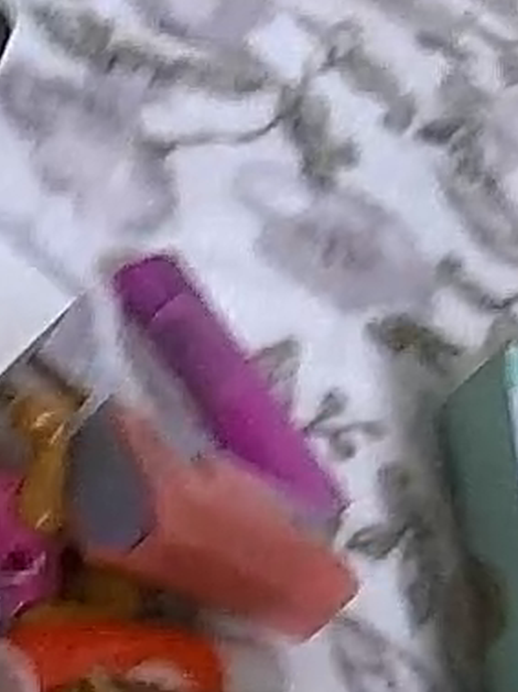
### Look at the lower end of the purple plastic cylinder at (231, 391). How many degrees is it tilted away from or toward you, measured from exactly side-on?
toward me by 8°

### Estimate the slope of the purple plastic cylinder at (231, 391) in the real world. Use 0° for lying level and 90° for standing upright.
0°

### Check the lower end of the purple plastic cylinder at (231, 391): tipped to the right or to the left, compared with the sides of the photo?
to the right

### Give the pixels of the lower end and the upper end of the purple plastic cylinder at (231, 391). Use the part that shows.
(331, 524) and (126, 262)

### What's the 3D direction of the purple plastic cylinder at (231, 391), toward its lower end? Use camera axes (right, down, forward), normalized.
[0.62, 0.77, -0.15]

